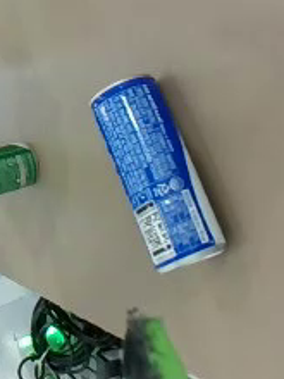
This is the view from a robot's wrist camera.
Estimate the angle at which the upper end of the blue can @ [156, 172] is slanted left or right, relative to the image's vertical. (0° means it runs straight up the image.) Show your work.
Ends: upper [117, 82]; lower [193, 263]
Result: 23 deg left
